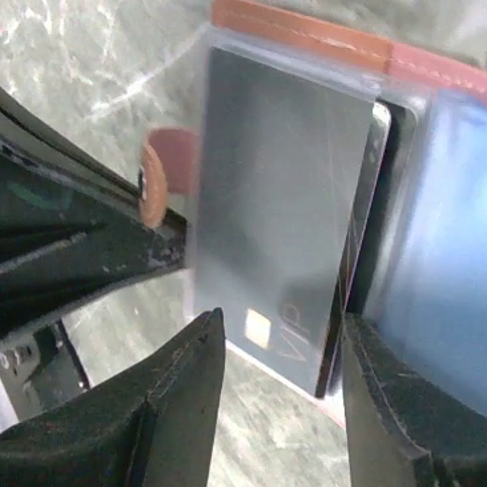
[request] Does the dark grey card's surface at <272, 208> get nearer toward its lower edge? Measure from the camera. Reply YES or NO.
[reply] NO
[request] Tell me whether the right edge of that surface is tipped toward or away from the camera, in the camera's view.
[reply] Toward.
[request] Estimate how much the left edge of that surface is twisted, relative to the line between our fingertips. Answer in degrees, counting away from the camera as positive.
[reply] 42
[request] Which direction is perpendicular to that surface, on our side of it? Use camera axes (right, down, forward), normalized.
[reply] [-0.74, 0.22, -0.64]
